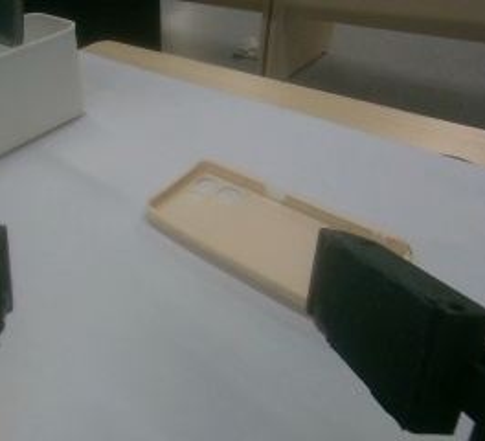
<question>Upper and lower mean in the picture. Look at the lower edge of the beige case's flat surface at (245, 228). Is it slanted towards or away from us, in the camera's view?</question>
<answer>towards us</answer>
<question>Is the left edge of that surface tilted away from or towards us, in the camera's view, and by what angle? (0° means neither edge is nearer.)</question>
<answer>towards us by 6°</answer>
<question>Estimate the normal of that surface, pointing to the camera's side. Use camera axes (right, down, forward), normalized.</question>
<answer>(0.07, -0.73, -0.68)</answer>
